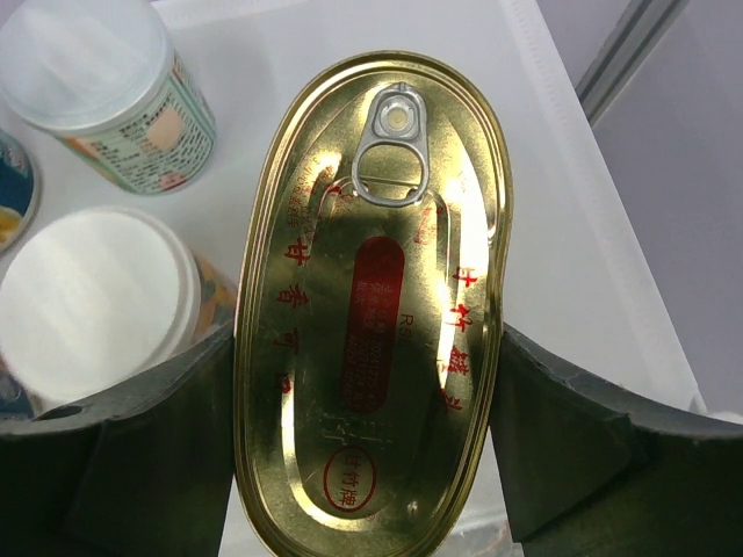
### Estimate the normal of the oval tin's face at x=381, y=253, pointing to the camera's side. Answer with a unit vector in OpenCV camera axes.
x=-0.02, y=0.02, z=-1.00

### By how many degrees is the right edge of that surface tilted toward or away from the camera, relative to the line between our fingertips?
toward by 1°

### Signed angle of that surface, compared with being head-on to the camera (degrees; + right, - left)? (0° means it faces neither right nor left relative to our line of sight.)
0

